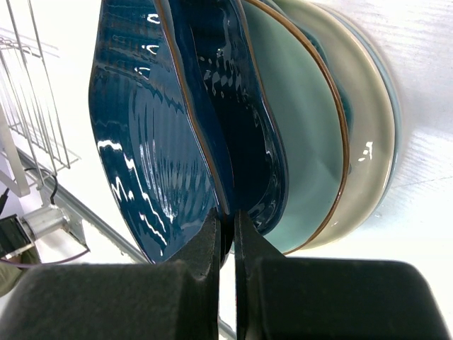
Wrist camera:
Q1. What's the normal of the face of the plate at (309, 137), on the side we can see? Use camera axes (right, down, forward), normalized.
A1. x=-0.68, y=0.35, z=-0.64

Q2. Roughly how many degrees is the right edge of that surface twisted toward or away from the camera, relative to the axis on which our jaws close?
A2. 43° toward

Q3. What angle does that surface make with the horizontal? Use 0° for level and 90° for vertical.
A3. 7°

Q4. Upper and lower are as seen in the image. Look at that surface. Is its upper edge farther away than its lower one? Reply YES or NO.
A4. NO

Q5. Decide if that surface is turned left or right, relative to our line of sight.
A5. left

